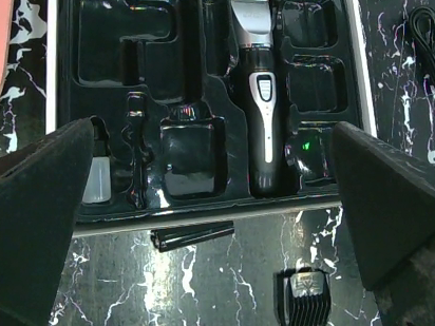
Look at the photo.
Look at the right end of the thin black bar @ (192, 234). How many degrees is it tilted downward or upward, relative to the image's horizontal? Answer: 12 deg upward.
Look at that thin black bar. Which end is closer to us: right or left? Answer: The left end.
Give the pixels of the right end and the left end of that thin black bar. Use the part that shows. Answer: (233, 226) and (151, 243)
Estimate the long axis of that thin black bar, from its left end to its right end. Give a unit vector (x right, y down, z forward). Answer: x=0.92, y=-0.13, z=0.36
